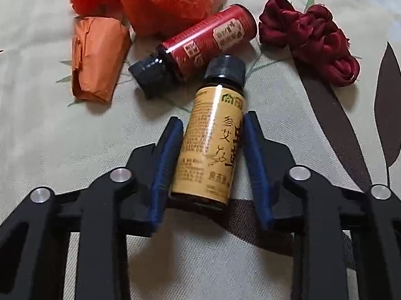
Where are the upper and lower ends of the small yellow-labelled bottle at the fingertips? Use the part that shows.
[226, 54] and [198, 205]

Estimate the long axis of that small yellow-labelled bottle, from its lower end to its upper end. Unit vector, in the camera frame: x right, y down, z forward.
x=0.19, y=-0.94, z=0.29

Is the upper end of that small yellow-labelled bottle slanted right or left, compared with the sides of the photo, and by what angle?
10° right

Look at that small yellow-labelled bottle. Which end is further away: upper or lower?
Upper

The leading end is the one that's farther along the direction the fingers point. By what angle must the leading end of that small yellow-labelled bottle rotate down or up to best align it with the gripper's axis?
Turn it 37° down

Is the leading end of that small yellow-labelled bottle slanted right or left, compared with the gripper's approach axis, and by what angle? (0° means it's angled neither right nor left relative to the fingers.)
13° right

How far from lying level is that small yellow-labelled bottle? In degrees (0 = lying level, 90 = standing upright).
1°

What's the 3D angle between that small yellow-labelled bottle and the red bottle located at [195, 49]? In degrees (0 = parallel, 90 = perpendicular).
42°

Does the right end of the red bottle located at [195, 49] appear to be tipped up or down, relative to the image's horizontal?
Up

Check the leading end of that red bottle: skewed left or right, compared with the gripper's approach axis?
Right

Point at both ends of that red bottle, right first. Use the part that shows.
[250, 11] and [140, 88]

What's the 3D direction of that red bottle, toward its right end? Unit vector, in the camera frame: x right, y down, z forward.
x=0.78, y=-0.62, z=0.06

